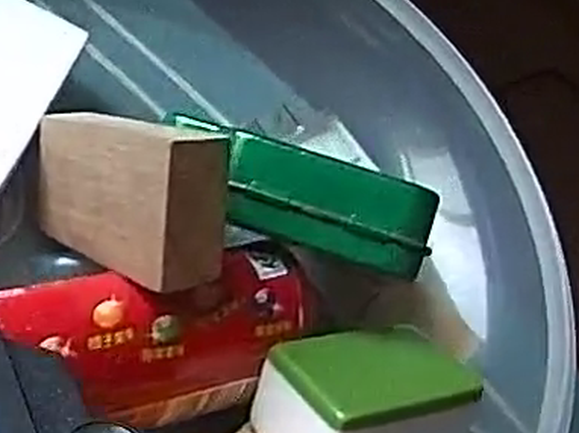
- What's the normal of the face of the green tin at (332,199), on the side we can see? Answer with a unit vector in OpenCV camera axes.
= (0.01, -0.05, -1.00)
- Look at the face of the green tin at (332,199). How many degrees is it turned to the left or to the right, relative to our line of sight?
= Right by 3°.
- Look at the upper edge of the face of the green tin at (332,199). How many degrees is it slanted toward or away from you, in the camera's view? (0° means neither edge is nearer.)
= Away by 4°.
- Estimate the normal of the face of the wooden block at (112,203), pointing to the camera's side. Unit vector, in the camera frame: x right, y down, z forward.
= (-0.77, 0.05, -0.63)
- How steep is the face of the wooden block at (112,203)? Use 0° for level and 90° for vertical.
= 87°.
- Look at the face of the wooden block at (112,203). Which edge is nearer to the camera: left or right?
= Right.
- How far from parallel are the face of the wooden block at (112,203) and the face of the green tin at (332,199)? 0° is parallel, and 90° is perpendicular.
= 51°.
